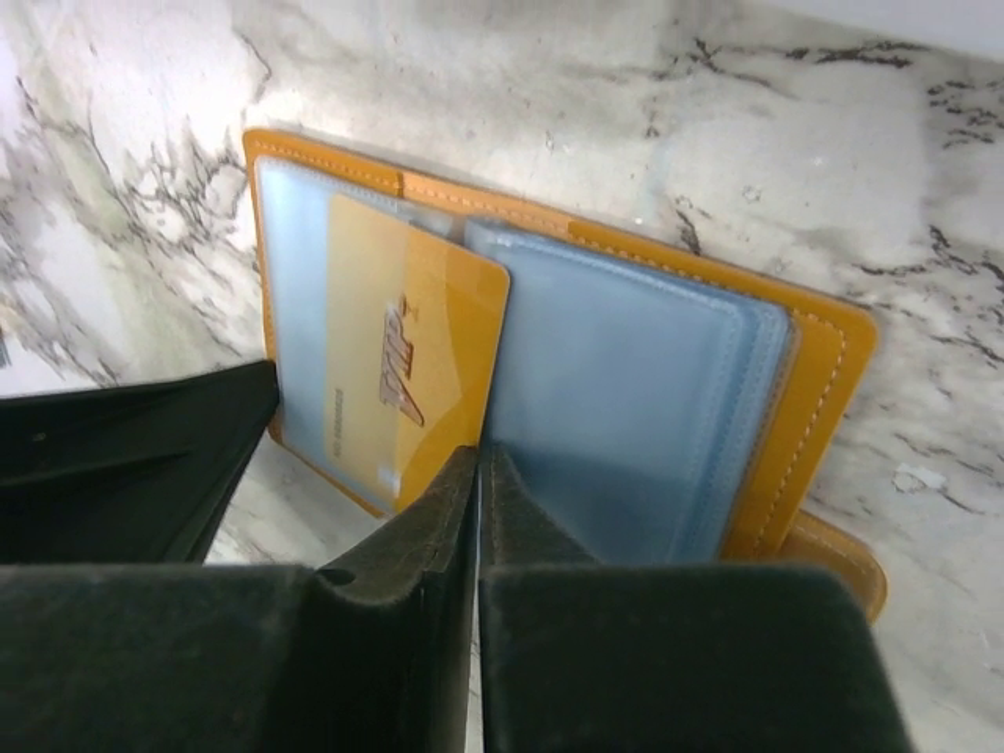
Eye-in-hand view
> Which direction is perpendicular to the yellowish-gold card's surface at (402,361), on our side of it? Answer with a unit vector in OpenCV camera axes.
[-0.57, 0.34, -0.75]
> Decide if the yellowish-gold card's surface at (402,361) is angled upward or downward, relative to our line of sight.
down
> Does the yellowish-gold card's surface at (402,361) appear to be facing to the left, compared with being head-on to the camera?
yes
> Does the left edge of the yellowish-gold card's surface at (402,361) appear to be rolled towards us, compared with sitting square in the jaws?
no
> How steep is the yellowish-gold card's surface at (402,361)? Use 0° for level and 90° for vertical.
1 degree
